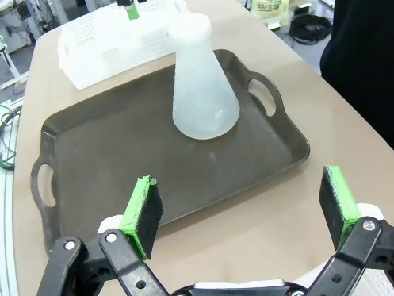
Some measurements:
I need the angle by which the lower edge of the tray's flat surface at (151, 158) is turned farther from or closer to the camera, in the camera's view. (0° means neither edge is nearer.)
closer by 34 degrees

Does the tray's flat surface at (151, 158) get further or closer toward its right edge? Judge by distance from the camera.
closer

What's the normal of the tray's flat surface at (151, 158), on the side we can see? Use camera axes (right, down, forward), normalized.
x=-0.18, y=-0.56, z=-0.81

